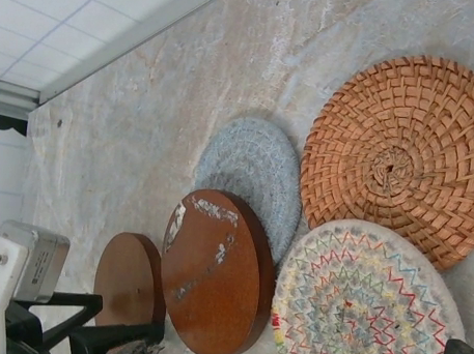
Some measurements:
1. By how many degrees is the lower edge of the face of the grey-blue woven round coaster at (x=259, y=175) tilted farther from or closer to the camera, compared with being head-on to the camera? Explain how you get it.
Normal (right, down, forward): [-0.75, -0.13, -0.64]
Result: closer by 11°
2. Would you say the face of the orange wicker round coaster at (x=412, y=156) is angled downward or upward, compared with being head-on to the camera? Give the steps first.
Normal (right, down, forward): [-0.76, -0.14, -0.64]
Result: up
